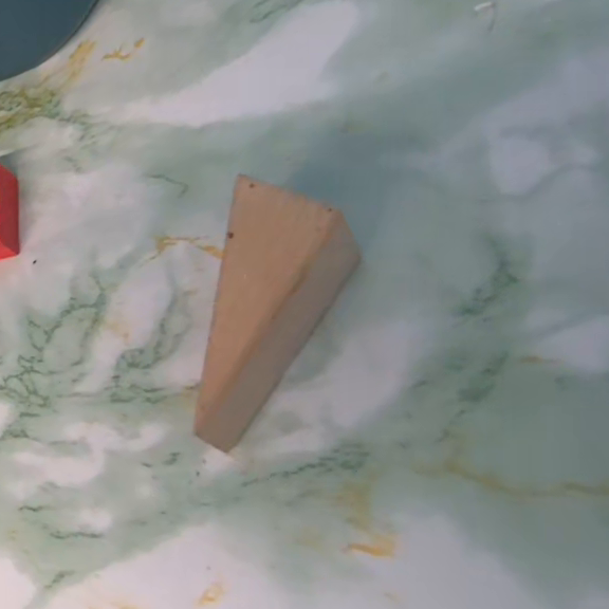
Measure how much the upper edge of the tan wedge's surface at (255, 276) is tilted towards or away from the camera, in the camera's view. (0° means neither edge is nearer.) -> 19 degrees away.
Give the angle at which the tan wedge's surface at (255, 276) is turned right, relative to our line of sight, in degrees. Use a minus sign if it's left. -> -12
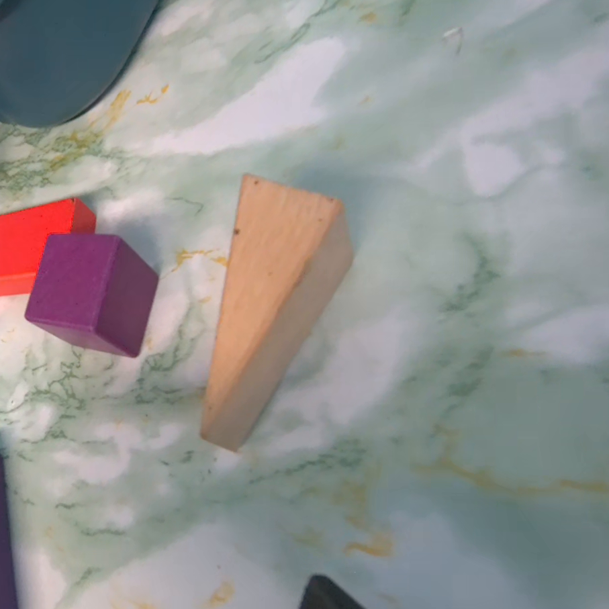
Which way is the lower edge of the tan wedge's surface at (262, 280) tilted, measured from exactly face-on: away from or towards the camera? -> Towards.
